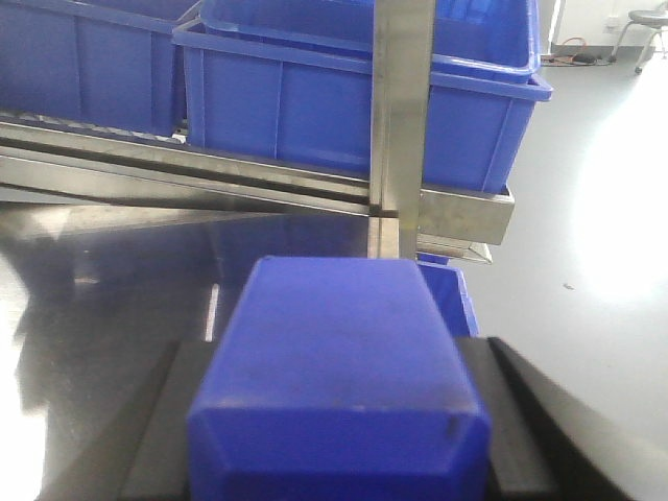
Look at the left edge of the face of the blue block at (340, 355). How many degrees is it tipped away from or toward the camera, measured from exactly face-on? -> 3° away
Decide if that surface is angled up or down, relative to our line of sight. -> up
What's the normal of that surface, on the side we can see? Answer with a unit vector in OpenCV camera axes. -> (-0.03, -0.92, -0.38)
